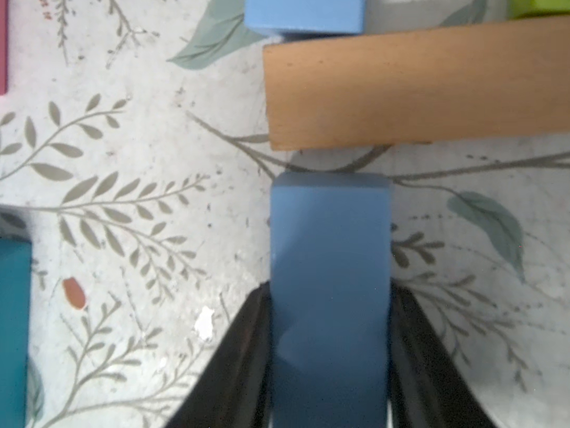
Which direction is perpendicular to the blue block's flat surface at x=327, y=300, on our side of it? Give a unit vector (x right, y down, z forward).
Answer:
(-0.20, 0.32, -0.93)
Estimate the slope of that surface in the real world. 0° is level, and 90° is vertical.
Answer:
2 deg
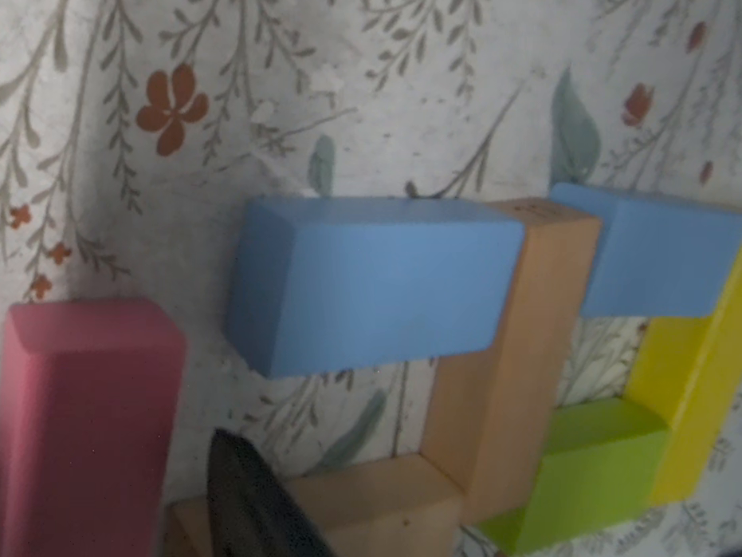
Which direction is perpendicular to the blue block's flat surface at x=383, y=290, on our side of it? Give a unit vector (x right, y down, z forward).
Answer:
(0.69, 0.39, -0.61)
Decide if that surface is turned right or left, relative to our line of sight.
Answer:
Right
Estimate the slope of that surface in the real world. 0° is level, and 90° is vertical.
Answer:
0 deg
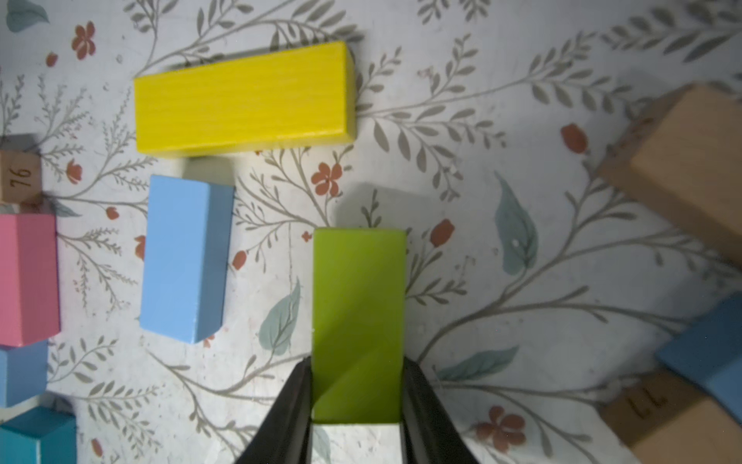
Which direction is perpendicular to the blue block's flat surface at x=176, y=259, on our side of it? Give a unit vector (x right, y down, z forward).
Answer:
(-0.18, 0.05, -0.98)
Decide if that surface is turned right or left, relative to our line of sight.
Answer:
Left
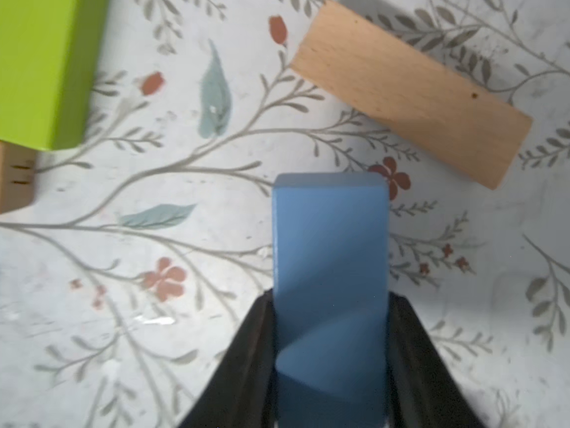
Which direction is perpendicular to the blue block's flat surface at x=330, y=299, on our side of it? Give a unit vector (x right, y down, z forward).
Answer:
(-0.11, 0.24, -0.96)
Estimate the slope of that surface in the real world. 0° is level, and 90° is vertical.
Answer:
5 deg
